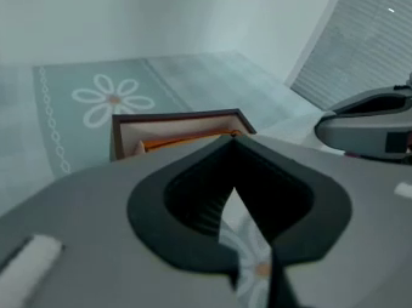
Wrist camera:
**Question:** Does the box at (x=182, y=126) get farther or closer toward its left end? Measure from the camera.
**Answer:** Closer

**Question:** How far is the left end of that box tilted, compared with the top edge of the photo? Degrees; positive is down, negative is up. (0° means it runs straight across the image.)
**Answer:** 7

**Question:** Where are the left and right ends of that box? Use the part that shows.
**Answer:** (x=107, y=132) and (x=251, y=115)

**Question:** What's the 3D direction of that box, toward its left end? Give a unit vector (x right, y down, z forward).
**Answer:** [-0.85, 0.21, -0.49]

